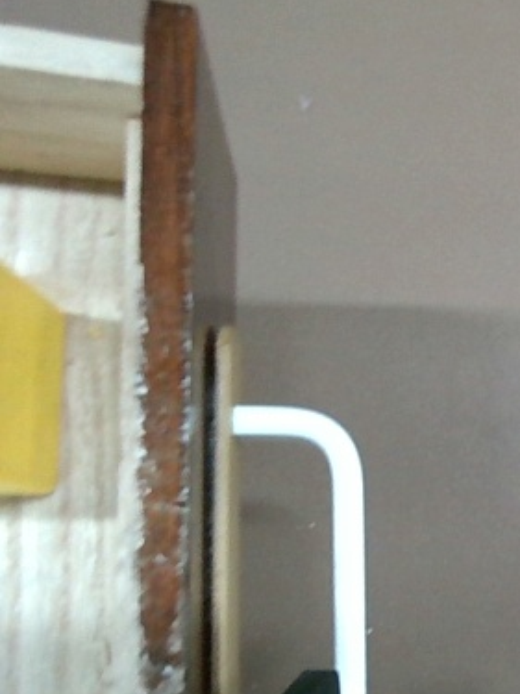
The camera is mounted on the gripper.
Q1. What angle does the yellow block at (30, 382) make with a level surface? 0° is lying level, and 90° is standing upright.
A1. 9°

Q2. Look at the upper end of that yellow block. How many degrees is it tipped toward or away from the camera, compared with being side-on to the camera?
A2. away by 1°

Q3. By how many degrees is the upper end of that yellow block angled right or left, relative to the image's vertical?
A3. left by 1°

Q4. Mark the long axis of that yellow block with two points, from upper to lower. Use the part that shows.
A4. (28, 268) and (31, 493)

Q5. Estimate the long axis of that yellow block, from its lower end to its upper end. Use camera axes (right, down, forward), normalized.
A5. (0.03, -1.00, 0.07)

